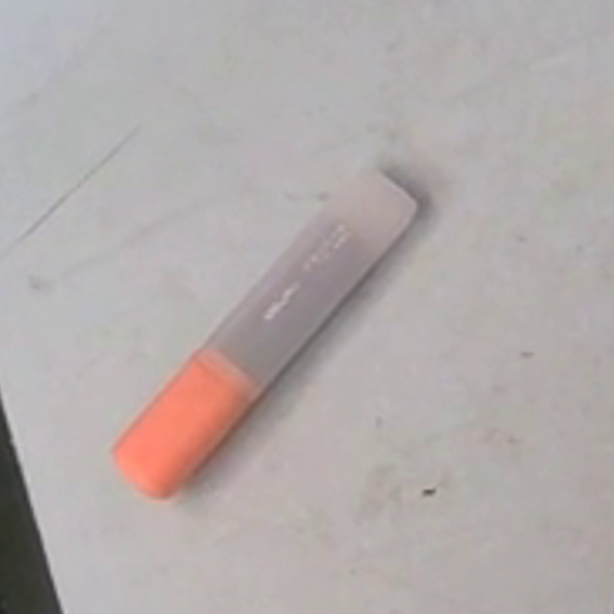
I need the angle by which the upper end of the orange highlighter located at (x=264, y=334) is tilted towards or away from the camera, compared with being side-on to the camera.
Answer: away from the camera by 6 degrees
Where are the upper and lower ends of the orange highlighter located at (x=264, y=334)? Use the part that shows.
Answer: (x=397, y=183) and (x=131, y=484)
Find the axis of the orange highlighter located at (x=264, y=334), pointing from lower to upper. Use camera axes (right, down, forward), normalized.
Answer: [0.66, -0.74, 0.14]
